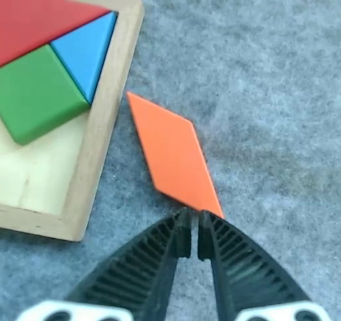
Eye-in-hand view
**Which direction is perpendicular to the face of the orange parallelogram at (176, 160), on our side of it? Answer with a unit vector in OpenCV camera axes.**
(-0.05, -0.13, -0.99)

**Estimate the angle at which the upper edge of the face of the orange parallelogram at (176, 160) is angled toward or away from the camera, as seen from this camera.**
7 degrees away

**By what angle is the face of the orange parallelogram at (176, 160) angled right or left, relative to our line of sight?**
2 degrees left

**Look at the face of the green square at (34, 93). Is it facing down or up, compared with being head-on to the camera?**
up

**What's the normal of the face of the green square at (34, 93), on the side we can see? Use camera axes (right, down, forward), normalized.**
(-0.05, -0.19, -0.98)

